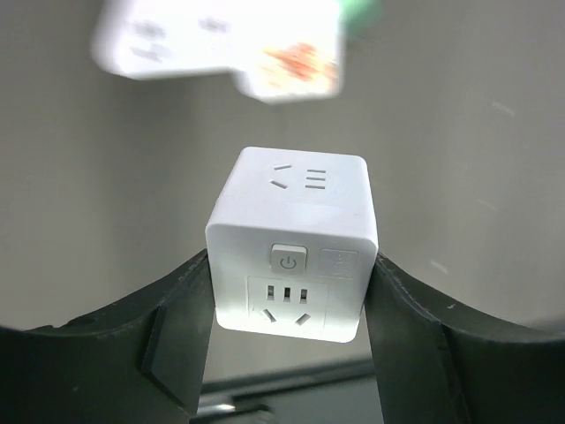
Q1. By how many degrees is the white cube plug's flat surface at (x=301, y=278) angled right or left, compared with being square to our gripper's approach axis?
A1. Left by 5°

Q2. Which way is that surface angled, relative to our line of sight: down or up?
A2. Down

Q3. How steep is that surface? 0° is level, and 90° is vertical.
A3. 22°

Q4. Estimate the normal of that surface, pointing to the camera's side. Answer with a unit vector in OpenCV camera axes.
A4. (-0.11, 0.51, -0.85)

